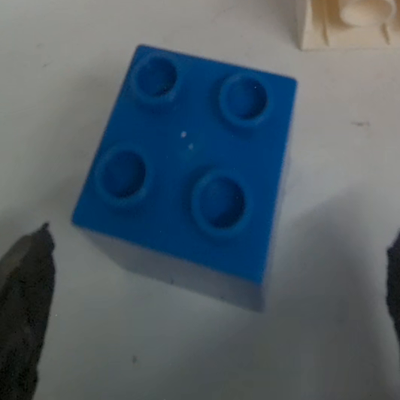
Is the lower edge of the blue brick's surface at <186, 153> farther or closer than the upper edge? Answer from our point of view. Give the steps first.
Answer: Normal (right, down, forward): [-0.10, -0.21, -0.97]
Result: closer
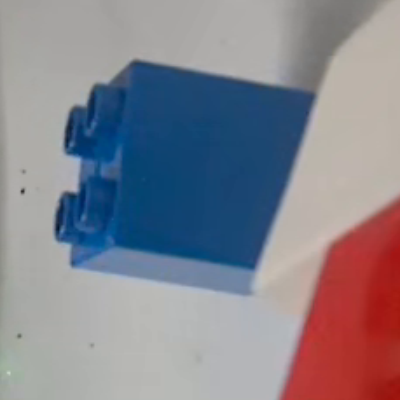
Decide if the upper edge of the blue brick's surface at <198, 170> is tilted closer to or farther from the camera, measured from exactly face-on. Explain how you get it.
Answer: Normal (right, down, forward): [0.12, -0.15, -0.98]
Result: farther from the camera
